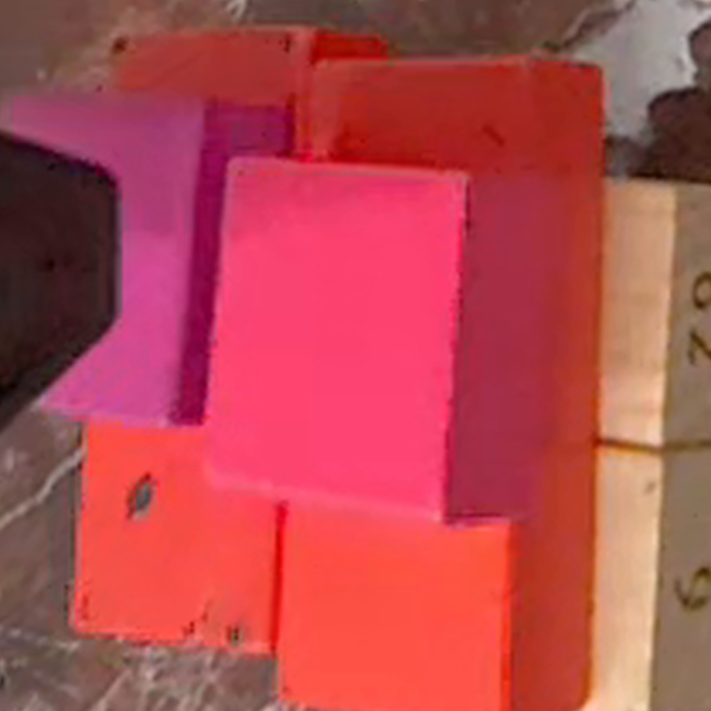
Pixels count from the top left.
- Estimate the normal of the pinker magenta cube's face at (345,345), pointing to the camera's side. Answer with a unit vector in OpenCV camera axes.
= [-0.59, 0.02, -0.81]
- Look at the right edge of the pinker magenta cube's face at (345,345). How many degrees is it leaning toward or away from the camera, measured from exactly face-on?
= 36 degrees toward the camera
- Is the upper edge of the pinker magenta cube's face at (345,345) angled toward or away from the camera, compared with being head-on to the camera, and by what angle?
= 1 degree toward the camera
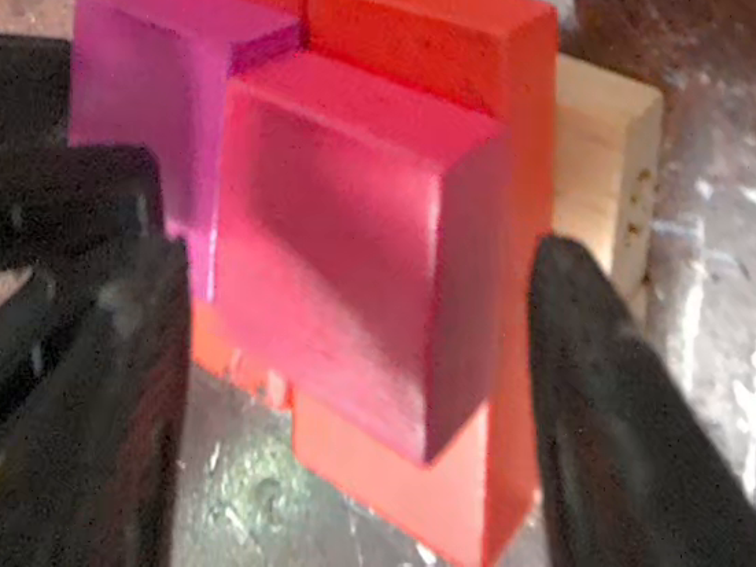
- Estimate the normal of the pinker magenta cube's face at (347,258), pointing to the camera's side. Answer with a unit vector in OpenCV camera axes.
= [-0.57, 0.36, -0.73]
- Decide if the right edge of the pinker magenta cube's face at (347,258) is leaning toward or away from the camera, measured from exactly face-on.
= Toward the camera
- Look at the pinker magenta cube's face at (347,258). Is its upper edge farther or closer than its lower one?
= Closer
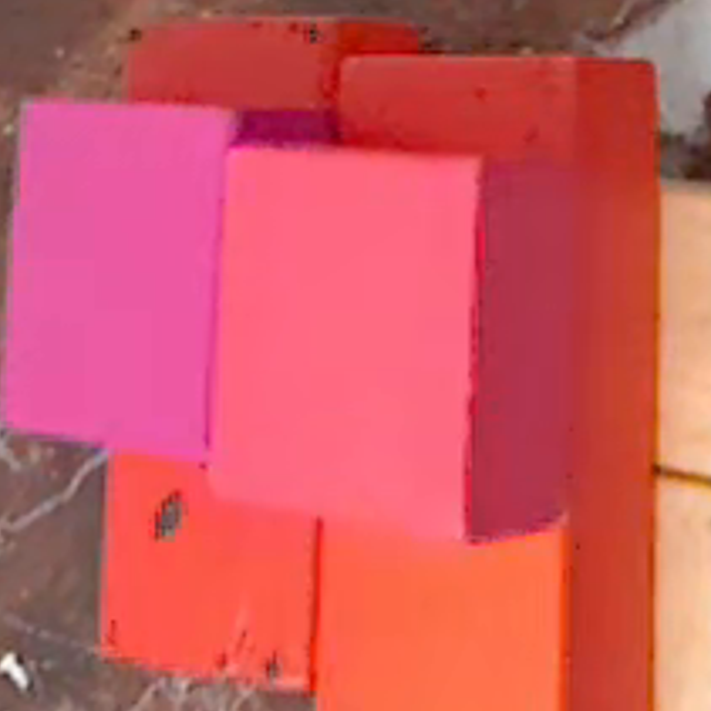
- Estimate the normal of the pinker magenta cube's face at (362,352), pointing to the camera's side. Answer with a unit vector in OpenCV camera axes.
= [-0.65, 0.05, -0.76]
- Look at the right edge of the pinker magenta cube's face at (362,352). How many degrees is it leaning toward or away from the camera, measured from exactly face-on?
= 41 degrees toward the camera
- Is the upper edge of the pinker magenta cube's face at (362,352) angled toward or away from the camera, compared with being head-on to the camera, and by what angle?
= 4 degrees toward the camera
